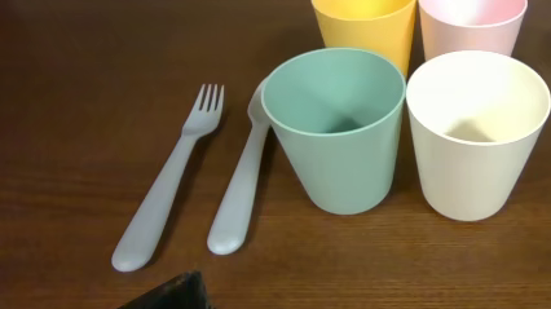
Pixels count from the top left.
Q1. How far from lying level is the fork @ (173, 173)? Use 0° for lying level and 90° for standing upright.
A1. 1°.

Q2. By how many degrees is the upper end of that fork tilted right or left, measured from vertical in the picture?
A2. 27° right.

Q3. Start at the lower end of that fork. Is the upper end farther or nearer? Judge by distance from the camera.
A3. Farther.

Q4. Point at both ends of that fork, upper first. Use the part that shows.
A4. (218, 85) and (122, 271)

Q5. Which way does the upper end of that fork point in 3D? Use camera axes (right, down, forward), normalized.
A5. (0.21, -0.73, 0.66)

